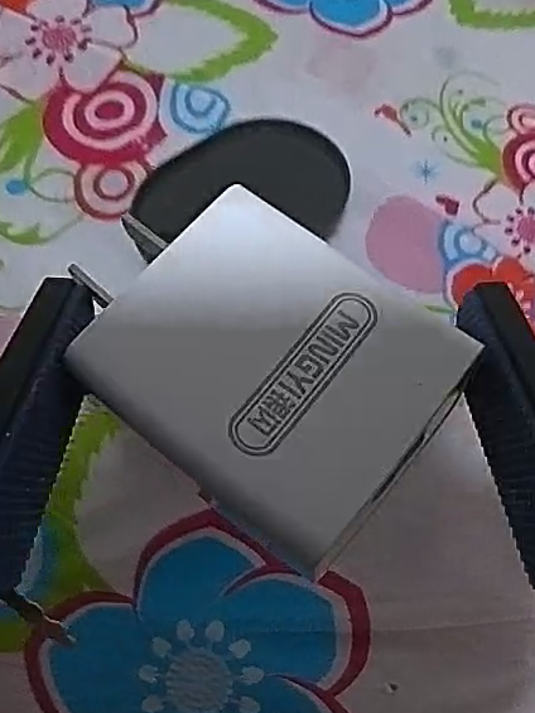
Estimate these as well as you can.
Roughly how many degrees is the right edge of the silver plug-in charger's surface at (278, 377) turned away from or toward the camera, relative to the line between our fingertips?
5° toward the camera
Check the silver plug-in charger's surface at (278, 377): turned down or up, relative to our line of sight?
Up
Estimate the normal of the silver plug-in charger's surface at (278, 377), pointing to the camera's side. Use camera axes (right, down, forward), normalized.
[-0.08, -0.37, -0.92]
